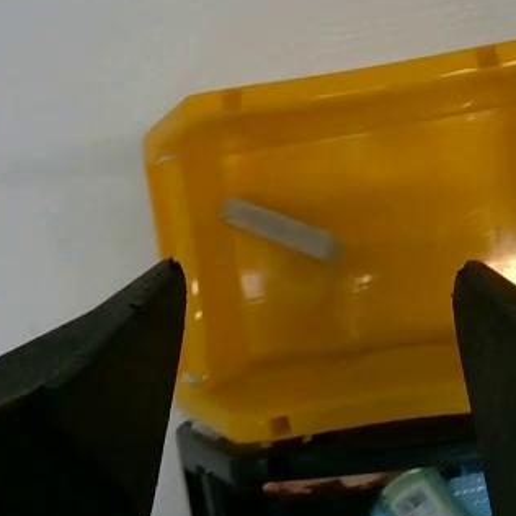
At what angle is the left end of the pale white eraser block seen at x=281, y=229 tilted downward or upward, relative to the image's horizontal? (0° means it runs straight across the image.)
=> 21 deg upward
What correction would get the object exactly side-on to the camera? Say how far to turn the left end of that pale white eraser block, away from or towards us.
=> turn it 6 deg towards us
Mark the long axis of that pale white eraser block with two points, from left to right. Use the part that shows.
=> x=222, y=207 and x=340, y=252
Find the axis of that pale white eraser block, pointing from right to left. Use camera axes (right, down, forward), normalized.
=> (-0.93, -0.36, 0.13)
